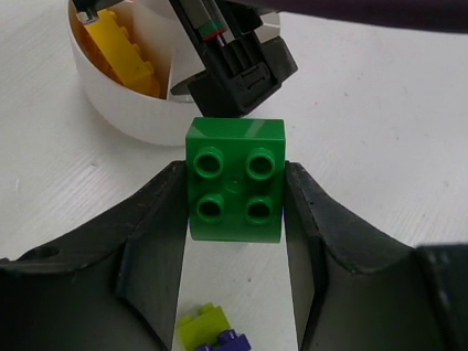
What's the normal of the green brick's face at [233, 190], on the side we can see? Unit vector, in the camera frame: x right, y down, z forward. [-0.04, 0.38, -0.92]
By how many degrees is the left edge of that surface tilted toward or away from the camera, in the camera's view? 2 degrees away from the camera.
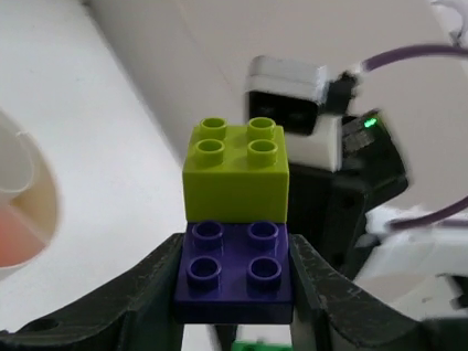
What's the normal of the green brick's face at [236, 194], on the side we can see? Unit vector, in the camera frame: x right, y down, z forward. [-0.05, 0.53, -0.85]
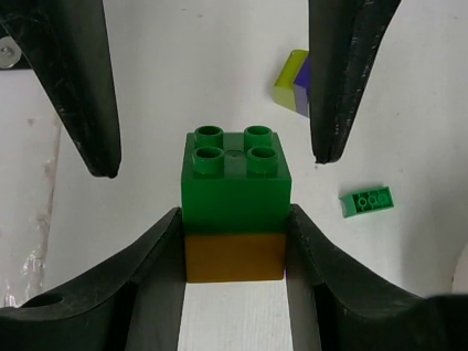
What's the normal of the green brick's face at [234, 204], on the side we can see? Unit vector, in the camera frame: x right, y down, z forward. [0.05, 0.50, -0.87]
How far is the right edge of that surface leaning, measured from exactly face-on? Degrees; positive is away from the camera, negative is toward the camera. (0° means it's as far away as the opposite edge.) 3
